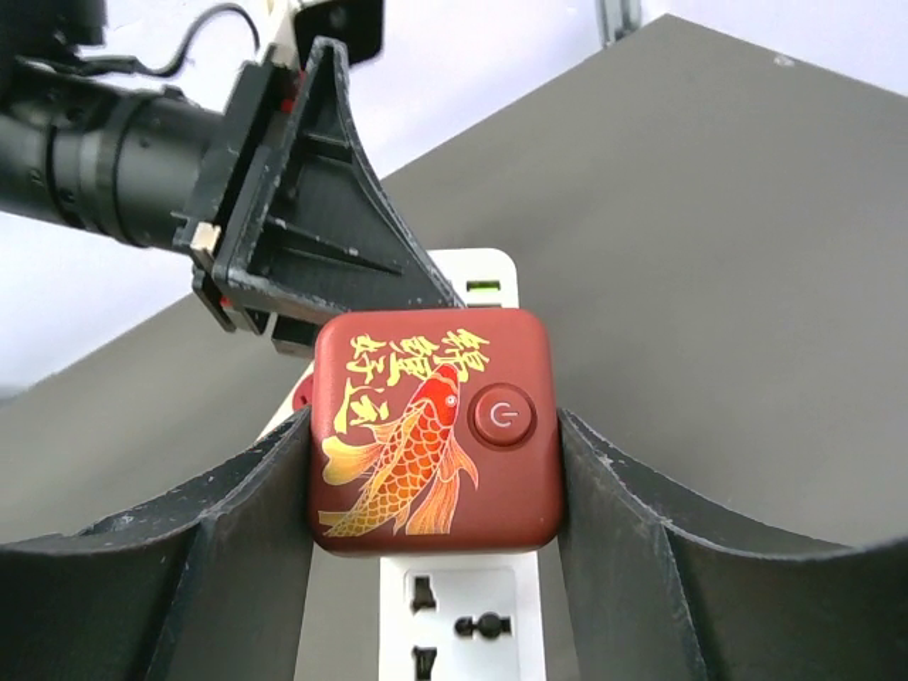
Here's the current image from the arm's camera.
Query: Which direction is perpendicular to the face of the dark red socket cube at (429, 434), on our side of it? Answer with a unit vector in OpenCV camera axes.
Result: [0.02, -0.35, -0.94]
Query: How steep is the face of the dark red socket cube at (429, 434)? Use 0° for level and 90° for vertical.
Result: 27 degrees
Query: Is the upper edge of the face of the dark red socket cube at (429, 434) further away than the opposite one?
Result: yep
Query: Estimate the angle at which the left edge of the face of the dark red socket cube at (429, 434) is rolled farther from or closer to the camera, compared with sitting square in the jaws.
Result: 0 degrees
